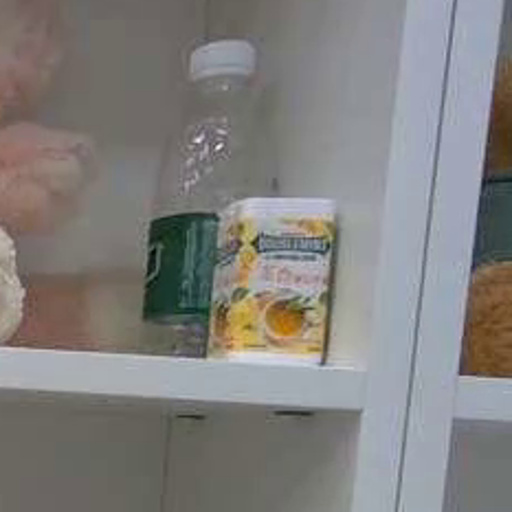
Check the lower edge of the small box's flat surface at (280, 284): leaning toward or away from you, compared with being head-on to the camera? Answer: Toward.
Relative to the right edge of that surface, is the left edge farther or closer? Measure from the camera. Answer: Closer.
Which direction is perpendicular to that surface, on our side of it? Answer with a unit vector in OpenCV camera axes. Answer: (0.32, -0.17, -0.93)
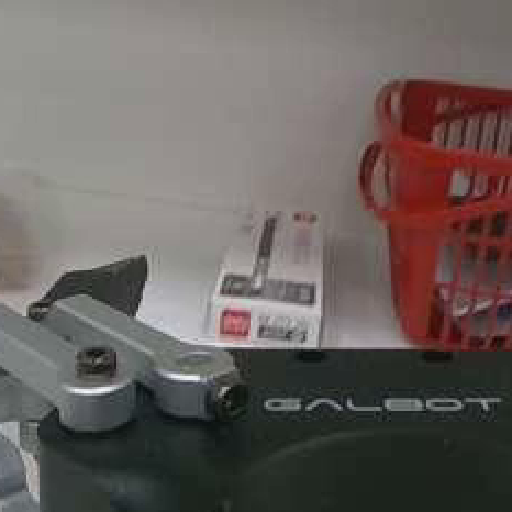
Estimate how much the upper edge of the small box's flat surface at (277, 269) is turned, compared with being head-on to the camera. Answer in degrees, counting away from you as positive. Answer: 65
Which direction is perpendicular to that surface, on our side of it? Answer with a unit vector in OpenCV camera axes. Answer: (0.09, -0.91, -0.40)
